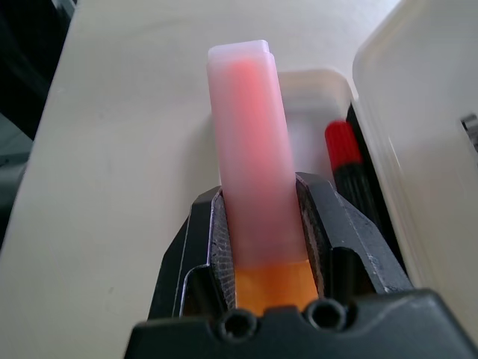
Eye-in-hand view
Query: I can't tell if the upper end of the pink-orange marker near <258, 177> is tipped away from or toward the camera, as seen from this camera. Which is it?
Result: away
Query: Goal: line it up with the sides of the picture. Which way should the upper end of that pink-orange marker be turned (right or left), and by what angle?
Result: turn it right by 8 degrees
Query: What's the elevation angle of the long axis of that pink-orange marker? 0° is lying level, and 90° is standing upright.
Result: 20 degrees
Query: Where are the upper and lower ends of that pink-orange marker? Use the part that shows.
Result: <240, 42> and <276, 312>
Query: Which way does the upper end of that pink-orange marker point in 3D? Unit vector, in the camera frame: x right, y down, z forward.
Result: (-0.12, -0.98, 0.13)
